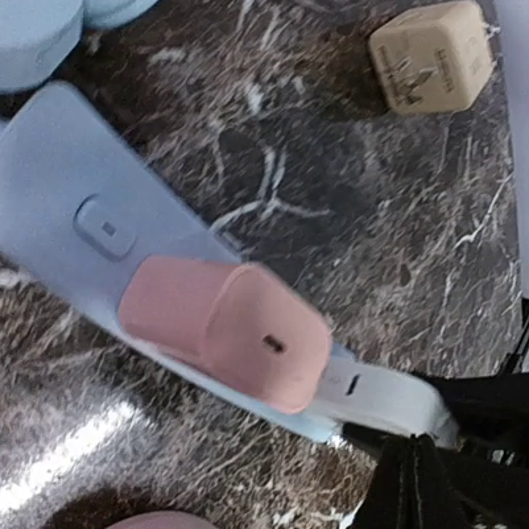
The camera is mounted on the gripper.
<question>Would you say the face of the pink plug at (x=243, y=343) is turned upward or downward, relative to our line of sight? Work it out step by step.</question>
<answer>Normal (right, down, forward): (0.63, 0.11, -0.77)
Result: Downward.</answer>
